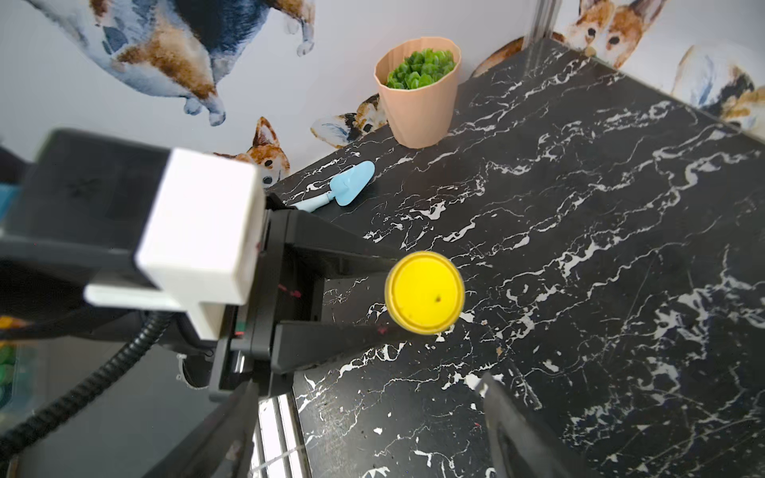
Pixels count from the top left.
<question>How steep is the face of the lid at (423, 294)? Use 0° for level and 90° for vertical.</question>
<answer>20 degrees</answer>
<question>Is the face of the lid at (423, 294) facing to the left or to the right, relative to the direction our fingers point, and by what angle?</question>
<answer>to the left by 5 degrees</answer>
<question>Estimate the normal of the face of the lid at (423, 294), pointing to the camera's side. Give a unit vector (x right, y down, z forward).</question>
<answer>x=-0.03, y=-0.22, z=-0.97</answer>
